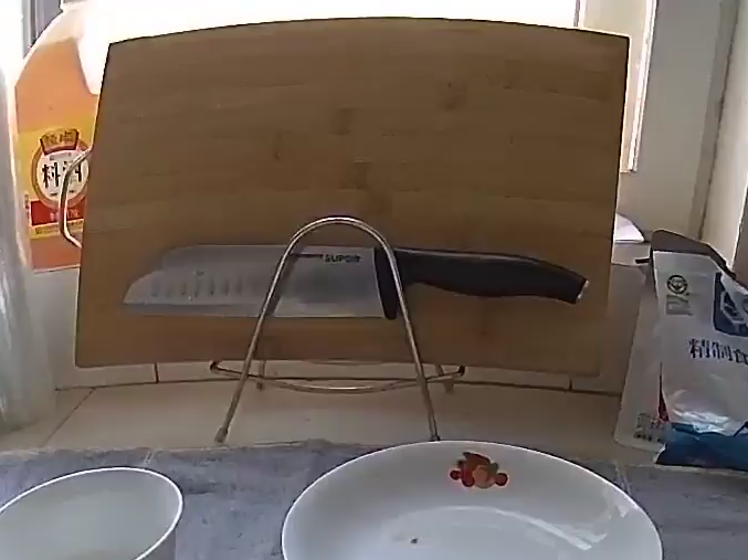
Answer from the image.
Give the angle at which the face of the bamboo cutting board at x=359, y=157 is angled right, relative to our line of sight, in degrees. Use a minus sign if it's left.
-8

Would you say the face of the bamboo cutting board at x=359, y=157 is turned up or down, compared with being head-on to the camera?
up

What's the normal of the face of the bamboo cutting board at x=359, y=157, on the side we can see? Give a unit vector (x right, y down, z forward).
(-0.12, -0.14, -0.98)

